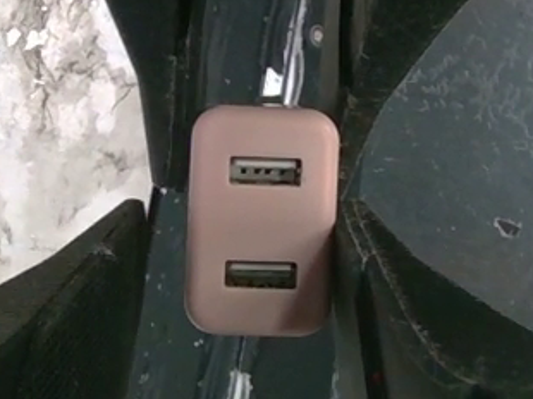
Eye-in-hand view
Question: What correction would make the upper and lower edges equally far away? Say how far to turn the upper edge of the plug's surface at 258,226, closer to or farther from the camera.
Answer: turn it 10° farther from the camera

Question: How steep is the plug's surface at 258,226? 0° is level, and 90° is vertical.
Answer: 30°

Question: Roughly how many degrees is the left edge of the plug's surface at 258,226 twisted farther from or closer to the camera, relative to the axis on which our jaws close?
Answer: 3° closer

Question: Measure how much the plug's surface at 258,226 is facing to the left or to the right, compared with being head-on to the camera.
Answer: 3° right

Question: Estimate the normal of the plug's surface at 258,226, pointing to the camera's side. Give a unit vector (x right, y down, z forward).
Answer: [0.06, 0.14, -0.99]

